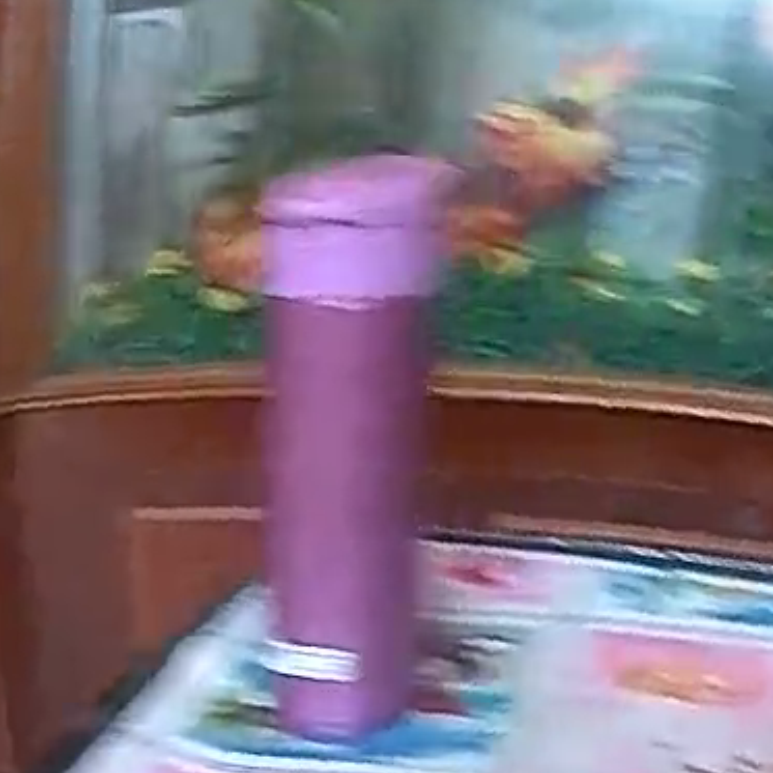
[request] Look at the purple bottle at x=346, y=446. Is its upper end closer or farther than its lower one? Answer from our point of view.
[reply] Closer
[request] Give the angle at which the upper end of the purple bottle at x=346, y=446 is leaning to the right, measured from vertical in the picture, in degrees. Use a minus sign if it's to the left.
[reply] 2
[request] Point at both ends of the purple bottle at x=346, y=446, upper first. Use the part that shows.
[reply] x=361, y=156 and x=345, y=741
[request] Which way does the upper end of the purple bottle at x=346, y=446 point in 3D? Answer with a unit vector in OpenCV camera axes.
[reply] x=0.01, y=-0.98, z=-0.18
